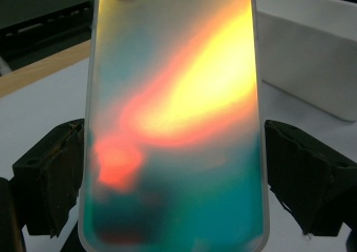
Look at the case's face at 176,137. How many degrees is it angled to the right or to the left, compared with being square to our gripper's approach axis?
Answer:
0 degrees.
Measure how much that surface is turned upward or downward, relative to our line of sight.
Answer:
5 degrees up.
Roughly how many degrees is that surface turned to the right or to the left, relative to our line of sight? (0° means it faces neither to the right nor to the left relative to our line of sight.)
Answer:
6 degrees right.
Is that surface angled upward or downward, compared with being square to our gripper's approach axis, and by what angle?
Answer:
25 degrees up.
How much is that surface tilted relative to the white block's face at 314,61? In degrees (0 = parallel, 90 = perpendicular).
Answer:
74 degrees.
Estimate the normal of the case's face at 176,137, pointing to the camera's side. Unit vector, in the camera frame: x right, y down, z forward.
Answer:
x=0.12, y=-0.13, z=-0.98
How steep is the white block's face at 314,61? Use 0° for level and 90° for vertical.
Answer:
86 degrees.
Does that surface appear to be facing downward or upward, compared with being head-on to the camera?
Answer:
Down.
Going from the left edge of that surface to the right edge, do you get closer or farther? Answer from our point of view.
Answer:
Closer.
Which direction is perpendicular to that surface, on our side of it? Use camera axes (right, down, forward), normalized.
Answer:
x=-0.71, y=0.55, z=-0.43
